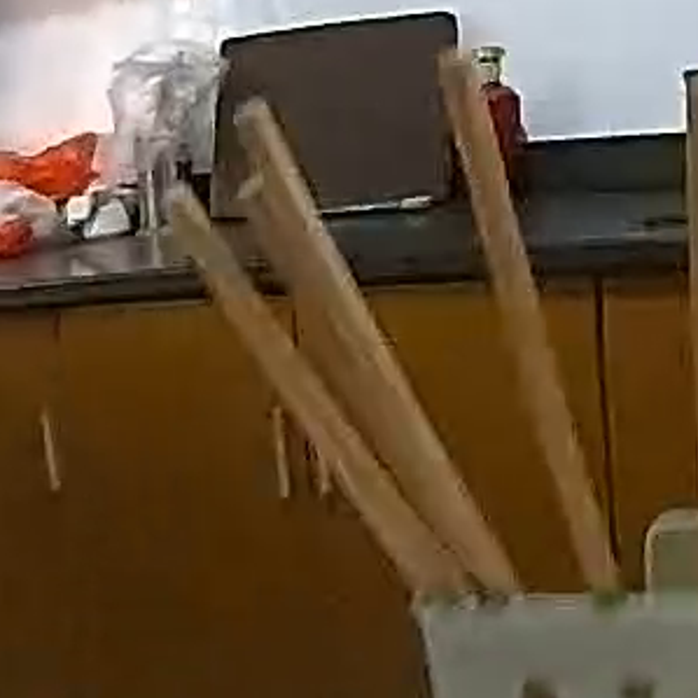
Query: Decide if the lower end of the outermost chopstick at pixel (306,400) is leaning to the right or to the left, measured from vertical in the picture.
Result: Right
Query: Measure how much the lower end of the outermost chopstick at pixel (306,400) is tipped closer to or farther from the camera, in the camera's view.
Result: Farther by 17 deg
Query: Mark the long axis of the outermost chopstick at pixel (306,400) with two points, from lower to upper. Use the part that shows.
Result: (451,602) and (171,194)
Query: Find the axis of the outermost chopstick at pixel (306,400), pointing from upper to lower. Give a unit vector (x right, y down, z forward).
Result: (0.55, 0.79, 0.27)
